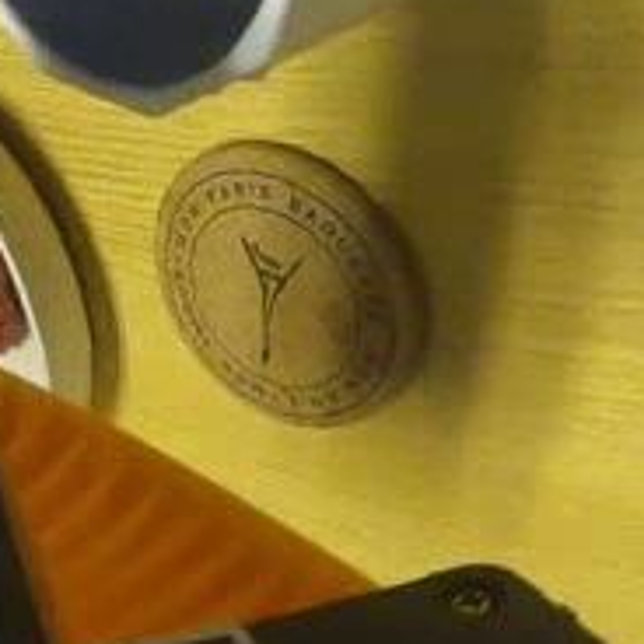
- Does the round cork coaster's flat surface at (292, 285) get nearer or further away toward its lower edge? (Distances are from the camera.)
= Further away.
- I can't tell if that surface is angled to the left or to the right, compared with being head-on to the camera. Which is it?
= To the left.
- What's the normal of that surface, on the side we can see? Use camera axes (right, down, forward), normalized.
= [-0.65, 0.42, -0.63]
